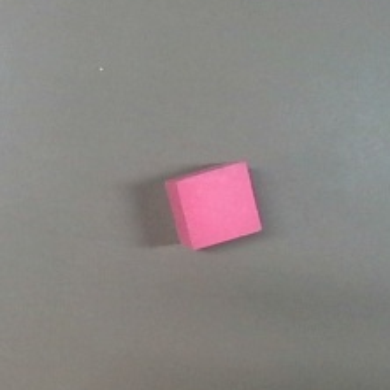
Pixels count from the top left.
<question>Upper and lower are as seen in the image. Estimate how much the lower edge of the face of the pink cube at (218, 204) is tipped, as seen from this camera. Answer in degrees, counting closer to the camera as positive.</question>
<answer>-2</answer>
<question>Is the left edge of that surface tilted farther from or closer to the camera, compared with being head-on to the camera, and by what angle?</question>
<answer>Closer by 12 degrees.</answer>
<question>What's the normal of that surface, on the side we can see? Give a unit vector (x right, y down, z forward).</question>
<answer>[0.17, 0.01, -0.99]</answer>
